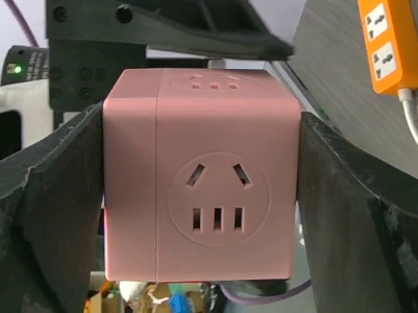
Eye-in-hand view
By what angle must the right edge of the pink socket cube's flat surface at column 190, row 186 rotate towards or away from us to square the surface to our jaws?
turn it towards us by 2 deg
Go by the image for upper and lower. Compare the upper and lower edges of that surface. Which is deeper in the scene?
the lower edge
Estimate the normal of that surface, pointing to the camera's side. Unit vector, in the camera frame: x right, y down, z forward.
[0.03, 0.35, -0.94]
